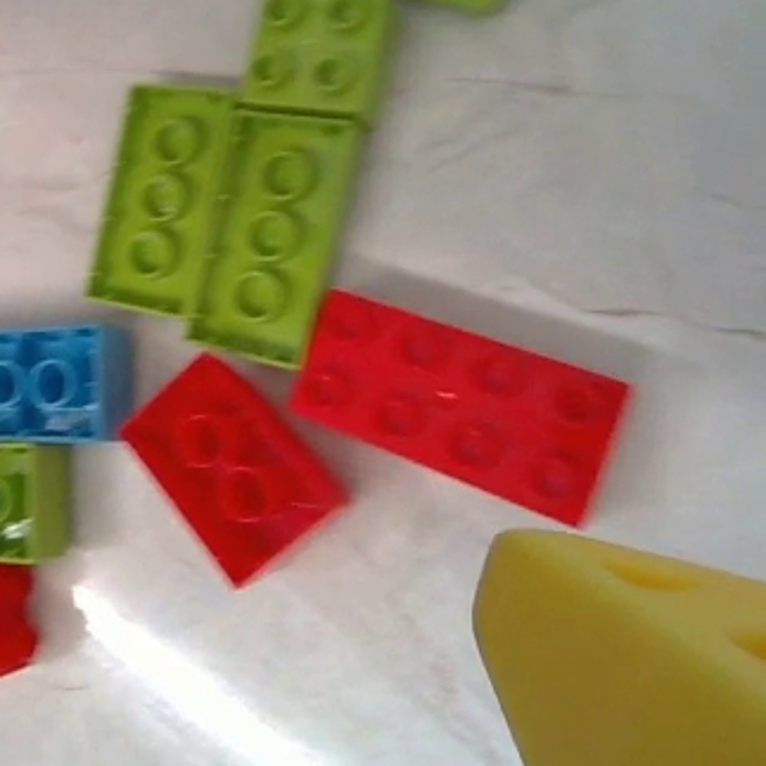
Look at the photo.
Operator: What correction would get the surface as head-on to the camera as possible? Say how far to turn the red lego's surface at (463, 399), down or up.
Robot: Turn it down by 2°.
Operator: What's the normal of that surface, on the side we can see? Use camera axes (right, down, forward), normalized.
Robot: [-0.19, -0.05, -0.98]
